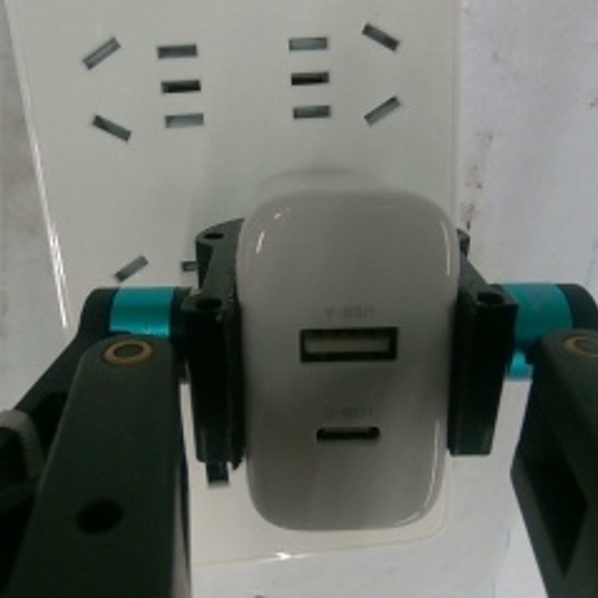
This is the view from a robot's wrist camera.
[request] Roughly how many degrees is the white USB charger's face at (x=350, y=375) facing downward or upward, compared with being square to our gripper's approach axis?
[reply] 4 degrees upward
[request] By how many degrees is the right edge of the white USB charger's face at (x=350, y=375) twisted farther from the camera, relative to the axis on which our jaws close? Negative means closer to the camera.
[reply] 2
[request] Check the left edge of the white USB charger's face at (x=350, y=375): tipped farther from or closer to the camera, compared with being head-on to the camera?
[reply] Closer to the camera
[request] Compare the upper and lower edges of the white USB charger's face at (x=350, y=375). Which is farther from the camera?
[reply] The lower edge
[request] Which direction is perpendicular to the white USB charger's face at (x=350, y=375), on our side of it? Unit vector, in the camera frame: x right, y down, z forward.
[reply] [0.08, 0.24, -0.97]
